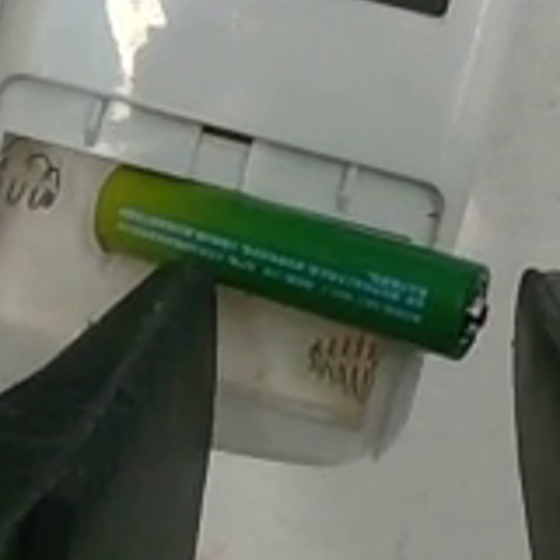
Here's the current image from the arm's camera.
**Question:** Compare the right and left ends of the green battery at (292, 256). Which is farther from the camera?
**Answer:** left

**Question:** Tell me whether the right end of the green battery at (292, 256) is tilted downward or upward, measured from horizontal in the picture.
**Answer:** down

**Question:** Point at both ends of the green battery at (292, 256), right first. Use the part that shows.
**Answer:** (483, 319) and (99, 192)

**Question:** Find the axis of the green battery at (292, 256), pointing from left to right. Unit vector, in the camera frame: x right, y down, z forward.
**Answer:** x=0.90, y=0.31, z=-0.30

